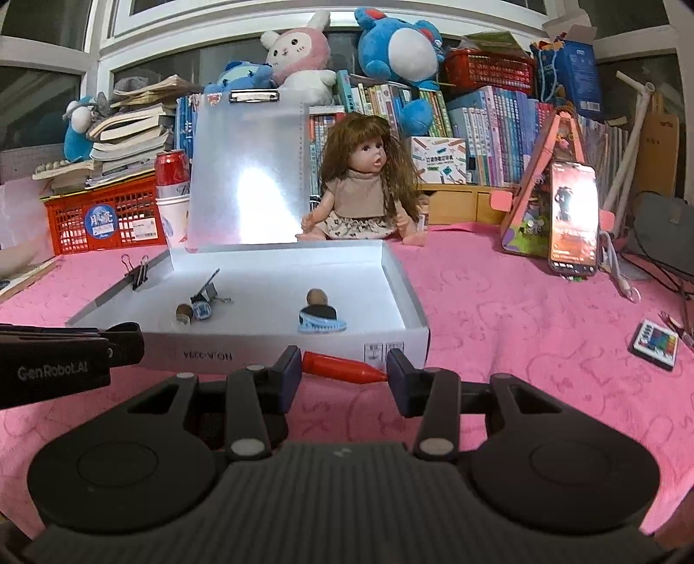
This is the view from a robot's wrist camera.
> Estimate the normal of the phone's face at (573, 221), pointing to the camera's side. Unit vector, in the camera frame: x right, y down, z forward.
x=-0.43, y=-0.07, z=-0.90
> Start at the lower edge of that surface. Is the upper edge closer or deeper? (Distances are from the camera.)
deeper
